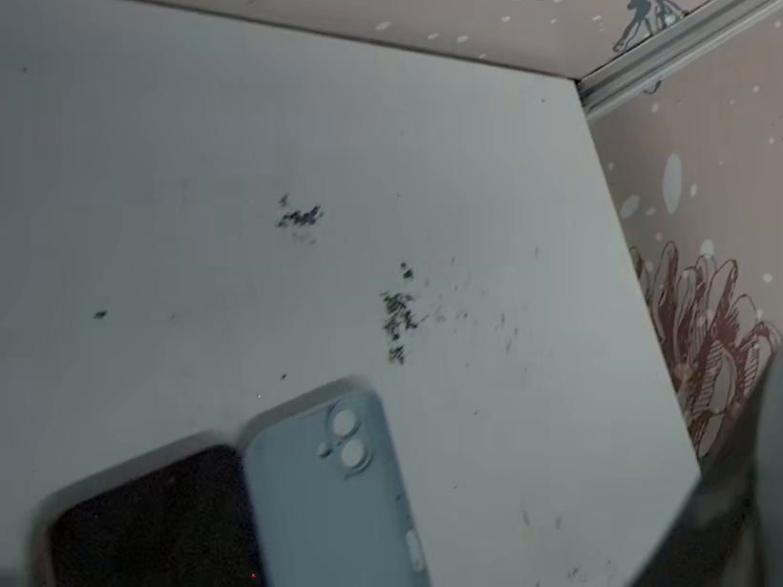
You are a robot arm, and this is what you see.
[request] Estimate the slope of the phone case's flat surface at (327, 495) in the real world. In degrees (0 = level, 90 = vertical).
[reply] 0°.
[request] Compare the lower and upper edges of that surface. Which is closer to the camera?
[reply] Lower.
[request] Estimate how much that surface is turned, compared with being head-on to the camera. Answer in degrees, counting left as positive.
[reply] -37
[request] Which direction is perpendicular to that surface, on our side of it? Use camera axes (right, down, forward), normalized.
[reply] [0.62, -0.36, -0.70]
